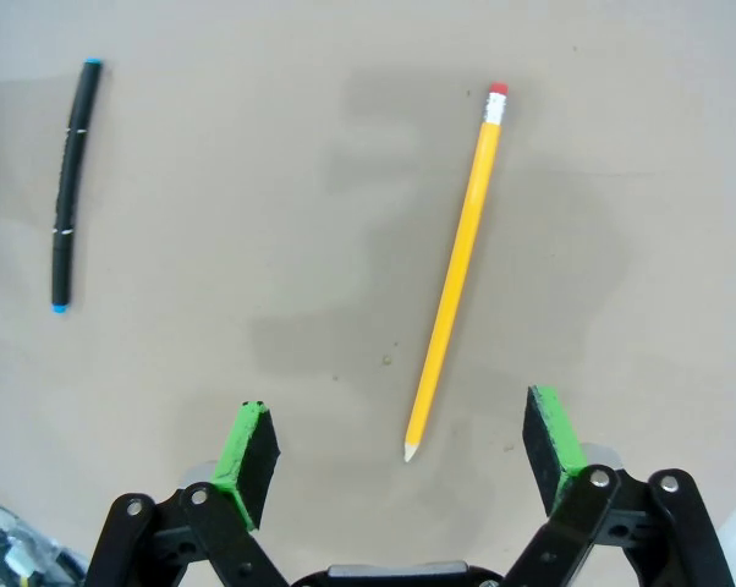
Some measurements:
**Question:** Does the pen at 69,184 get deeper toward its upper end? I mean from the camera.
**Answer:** no

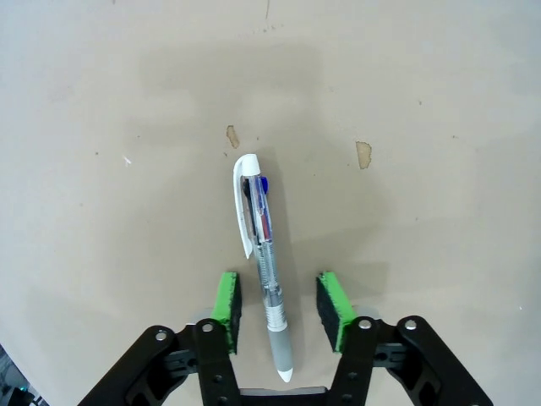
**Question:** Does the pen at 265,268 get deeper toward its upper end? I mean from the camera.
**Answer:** no

